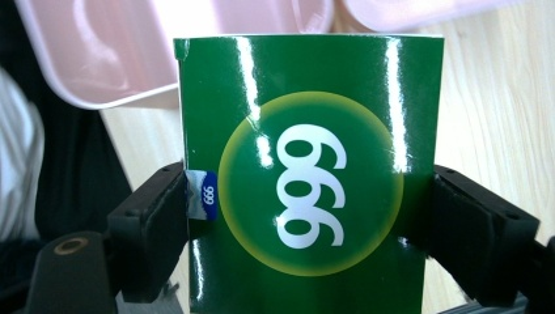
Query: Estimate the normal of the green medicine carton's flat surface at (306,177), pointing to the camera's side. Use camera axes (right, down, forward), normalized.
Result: [-0.02, 0.14, -0.99]
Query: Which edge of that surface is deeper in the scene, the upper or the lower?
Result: lower
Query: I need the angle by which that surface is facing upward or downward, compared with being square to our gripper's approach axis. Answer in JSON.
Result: {"direction": "up", "degrees": 10}
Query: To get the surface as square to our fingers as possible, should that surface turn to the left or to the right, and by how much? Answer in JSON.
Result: {"turn": "right", "degrees": 2}
